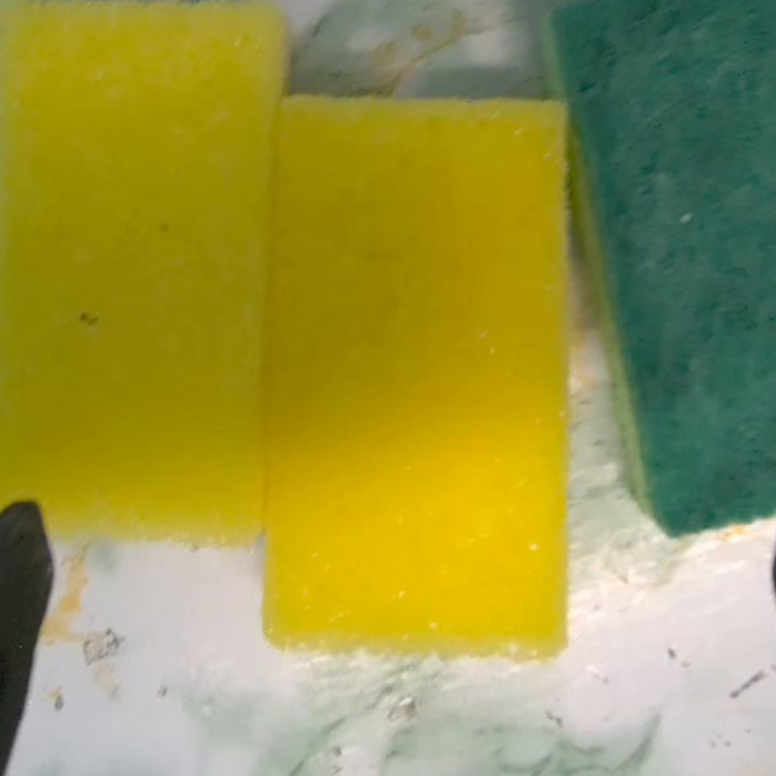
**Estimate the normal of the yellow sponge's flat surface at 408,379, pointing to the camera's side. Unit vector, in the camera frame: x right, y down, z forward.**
[-0.03, 0.22, -0.98]

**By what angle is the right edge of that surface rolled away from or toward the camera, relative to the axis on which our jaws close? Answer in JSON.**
{"direction": "toward", "degrees": 1}

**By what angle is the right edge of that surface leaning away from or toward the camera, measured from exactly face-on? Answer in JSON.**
{"direction": "none", "degrees": 0}

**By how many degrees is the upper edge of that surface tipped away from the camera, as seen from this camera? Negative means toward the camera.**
-12

